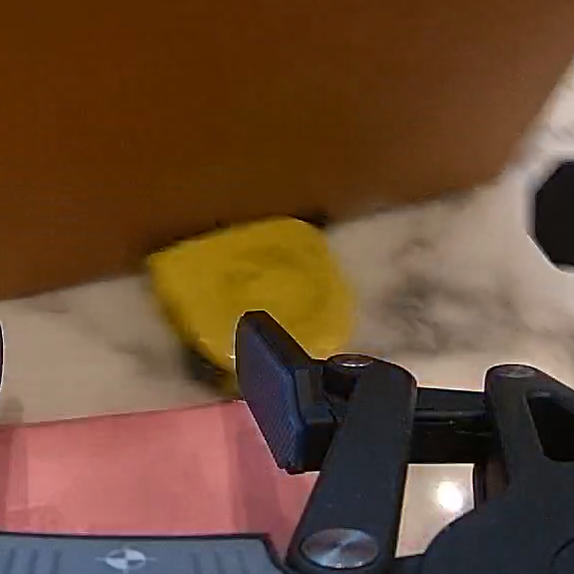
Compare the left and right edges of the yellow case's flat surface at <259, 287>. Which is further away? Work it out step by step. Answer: Normal (right, down, forward): x=0.23, y=-0.51, z=-0.83
Result: the right edge
